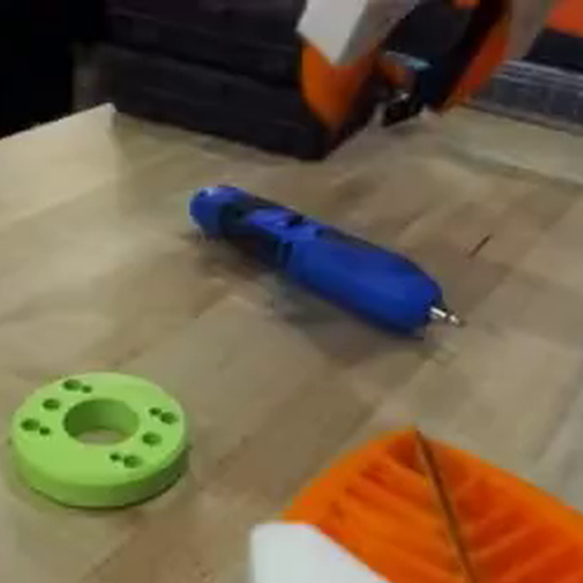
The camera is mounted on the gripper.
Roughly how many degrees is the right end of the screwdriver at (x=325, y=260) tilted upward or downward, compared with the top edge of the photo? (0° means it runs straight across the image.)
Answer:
down by 26°
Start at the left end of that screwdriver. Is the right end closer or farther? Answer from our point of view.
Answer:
closer
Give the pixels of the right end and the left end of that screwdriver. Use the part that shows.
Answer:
(x=459, y=326) and (x=193, y=196)
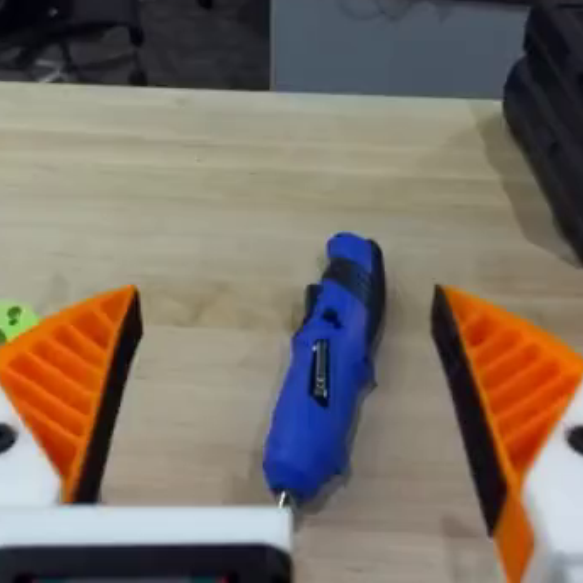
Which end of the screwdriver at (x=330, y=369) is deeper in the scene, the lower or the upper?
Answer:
upper
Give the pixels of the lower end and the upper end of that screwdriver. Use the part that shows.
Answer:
(x=289, y=508) and (x=368, y=238)
